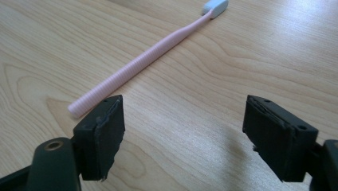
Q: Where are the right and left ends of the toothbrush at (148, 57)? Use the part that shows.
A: (227, 0) and (71, 112)
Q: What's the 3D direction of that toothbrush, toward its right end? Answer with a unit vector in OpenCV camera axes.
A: [0.72, -0.62, 0.31]
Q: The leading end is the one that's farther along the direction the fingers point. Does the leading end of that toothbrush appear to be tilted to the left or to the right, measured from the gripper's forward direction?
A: to the right
